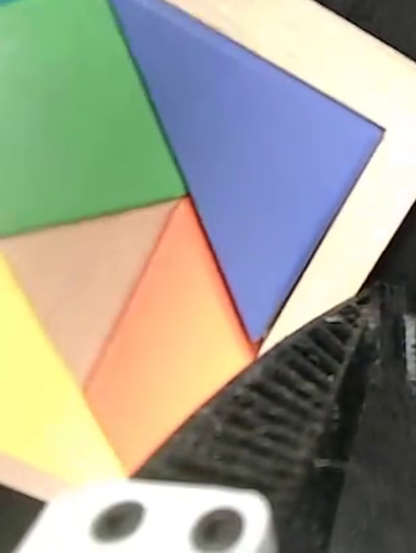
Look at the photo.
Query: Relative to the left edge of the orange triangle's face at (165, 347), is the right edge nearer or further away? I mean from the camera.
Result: Nearer.
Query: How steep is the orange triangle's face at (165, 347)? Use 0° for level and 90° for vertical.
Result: 1°.
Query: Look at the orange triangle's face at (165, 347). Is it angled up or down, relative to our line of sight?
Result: Down.
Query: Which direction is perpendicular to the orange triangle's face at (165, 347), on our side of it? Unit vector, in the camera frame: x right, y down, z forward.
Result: [-0.29, 0.45, -0.84]
